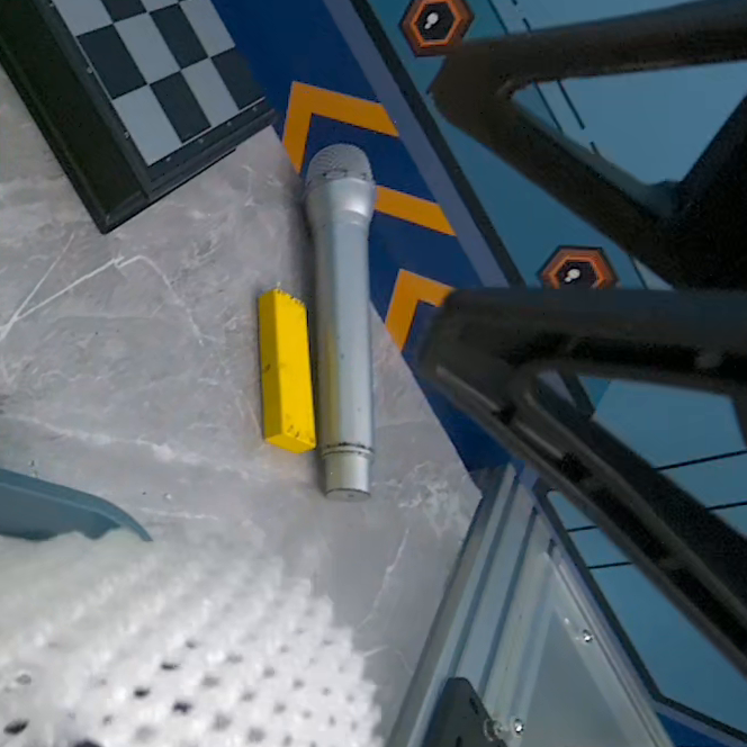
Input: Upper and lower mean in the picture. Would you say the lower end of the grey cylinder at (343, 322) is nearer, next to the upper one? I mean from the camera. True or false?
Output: true
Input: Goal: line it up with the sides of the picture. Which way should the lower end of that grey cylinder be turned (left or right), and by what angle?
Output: turn it 1° left
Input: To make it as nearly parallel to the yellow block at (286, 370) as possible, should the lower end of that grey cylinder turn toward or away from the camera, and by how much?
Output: turn it 1° away from the camera
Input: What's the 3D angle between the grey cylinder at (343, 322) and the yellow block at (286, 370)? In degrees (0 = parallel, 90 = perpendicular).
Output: 5°
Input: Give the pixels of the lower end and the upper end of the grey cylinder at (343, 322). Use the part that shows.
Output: (347, 499) and (338, 144)
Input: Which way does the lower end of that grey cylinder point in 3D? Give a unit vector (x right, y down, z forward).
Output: [0.03, 0.92, -0.40]
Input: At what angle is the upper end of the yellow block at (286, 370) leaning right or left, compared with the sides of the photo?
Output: 4° left
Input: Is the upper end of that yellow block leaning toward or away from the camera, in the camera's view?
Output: away
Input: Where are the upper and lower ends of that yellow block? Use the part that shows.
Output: (280, 289) and (292, 453)
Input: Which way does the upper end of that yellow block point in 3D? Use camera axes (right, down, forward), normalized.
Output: [-0.11, -0.92, 0.37]
